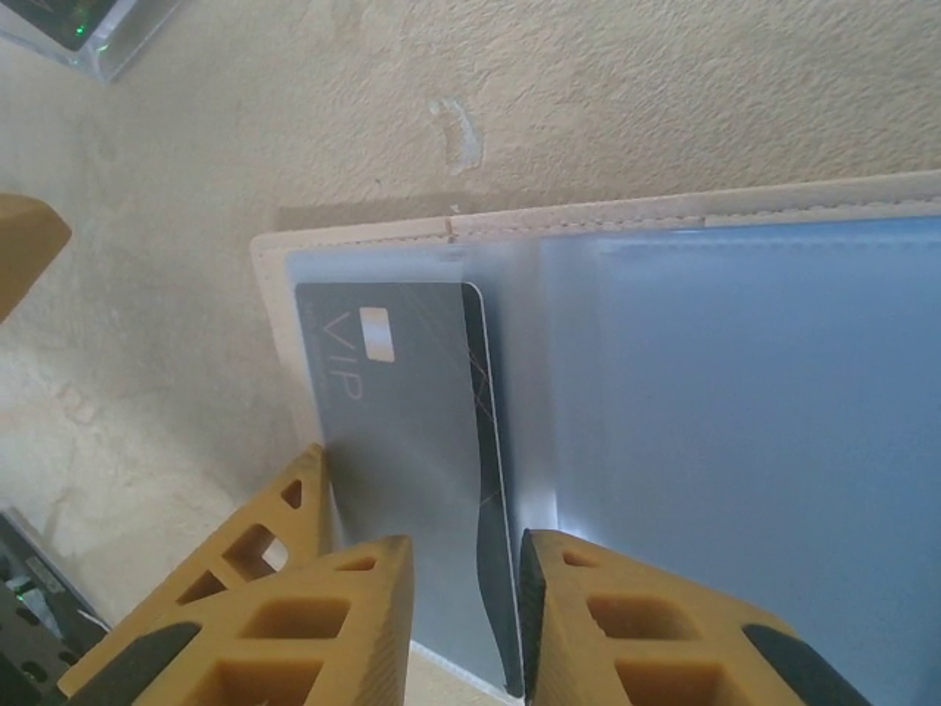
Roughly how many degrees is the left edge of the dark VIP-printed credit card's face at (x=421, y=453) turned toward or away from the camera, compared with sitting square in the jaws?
36 deg away
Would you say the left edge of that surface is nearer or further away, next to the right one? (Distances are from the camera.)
further away
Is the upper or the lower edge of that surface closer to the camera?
upper
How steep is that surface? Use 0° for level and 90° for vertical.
1 deg
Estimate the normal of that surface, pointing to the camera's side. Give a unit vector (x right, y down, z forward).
(-0.59, 0.26, -0.76)
